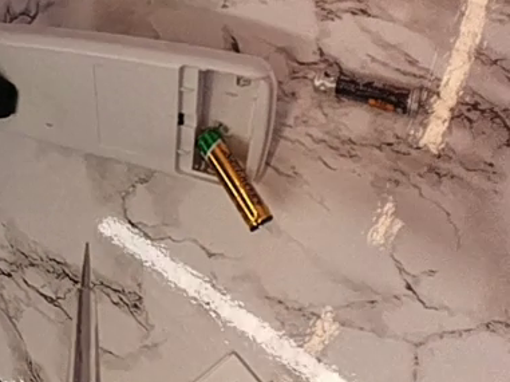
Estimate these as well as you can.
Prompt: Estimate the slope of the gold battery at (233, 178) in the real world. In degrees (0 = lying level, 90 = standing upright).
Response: 10 degrees

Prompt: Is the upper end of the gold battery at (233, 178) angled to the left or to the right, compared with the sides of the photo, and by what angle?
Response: left by 33 degrees

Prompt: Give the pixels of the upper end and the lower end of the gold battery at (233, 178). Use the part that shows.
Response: (202, 132) and (262, 224)

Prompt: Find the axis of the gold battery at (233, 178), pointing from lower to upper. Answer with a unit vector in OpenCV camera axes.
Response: (-0.55, -0.84, -0.01)

